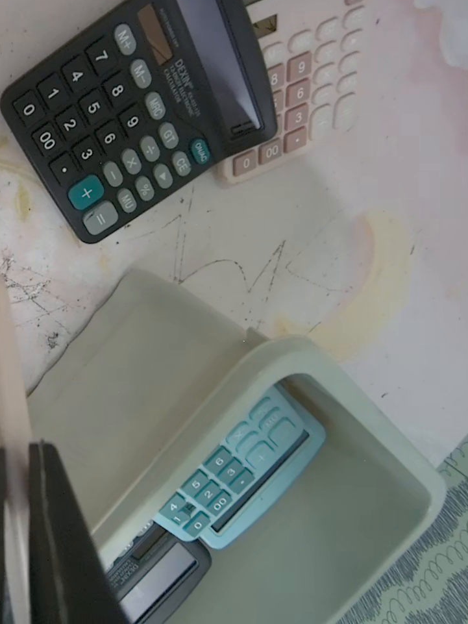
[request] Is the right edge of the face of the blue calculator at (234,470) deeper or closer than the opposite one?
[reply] deeper
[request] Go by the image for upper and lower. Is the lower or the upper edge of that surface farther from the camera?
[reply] lower
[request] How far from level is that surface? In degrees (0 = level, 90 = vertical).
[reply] 1 degree
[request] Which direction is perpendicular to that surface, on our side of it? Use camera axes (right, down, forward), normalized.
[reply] [0.62, 0.47, -0.62]
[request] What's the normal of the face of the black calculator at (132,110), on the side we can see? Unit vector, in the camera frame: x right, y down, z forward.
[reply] [0.52, 0.54, -0.66]
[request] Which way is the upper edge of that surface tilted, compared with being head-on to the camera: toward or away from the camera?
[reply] toward
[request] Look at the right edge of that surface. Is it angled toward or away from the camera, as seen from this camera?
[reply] away
